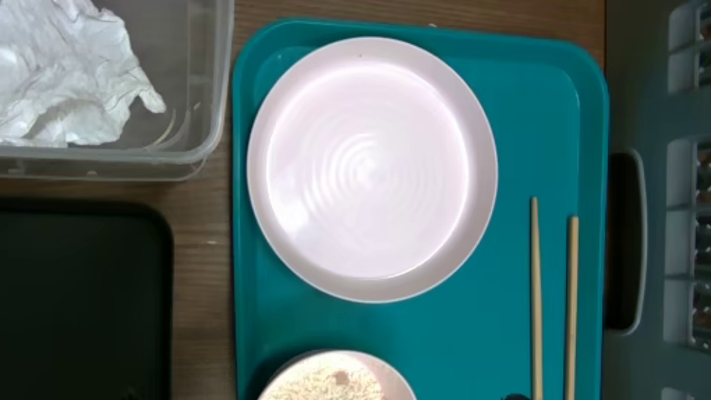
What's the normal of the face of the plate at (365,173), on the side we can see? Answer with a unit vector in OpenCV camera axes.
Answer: x=0.30, y=-0.03, z=-0.95
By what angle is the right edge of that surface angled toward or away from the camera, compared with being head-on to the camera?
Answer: Away by 19°.
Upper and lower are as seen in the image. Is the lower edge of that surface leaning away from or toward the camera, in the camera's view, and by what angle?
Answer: Toward by 5°.
